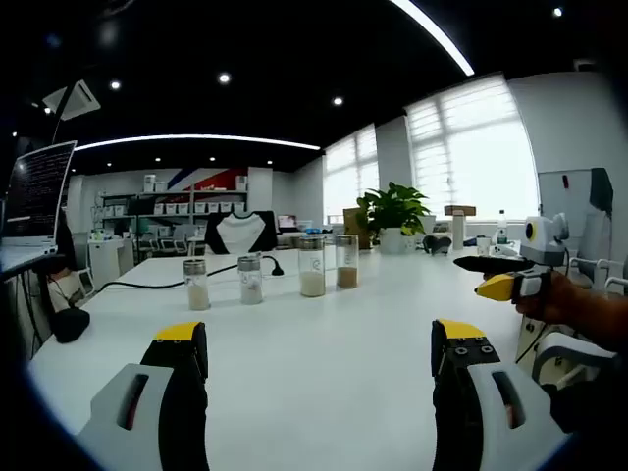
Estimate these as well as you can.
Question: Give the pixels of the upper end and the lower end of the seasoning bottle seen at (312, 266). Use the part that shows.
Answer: (311, 235) and (313, 296)

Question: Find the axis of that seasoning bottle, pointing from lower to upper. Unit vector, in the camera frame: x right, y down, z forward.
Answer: x=-0.02, y=-1.00, z=-0.04

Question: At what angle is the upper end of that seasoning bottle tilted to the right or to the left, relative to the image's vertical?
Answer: 2° left.

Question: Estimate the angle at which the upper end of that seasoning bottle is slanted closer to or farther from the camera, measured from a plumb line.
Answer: 1° farther.

